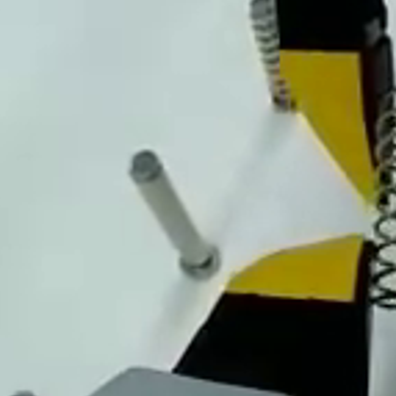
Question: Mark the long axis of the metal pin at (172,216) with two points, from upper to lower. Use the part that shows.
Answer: (136,153) and (210,276)

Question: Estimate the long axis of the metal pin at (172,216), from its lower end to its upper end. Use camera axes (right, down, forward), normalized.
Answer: [-0.31, -0.61, -0.73]

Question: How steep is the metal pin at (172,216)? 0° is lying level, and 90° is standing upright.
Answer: 89 degrees

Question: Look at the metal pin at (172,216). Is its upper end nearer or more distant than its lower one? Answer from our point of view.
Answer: nearer

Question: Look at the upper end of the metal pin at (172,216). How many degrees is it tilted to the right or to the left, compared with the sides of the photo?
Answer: left by 31 degrees

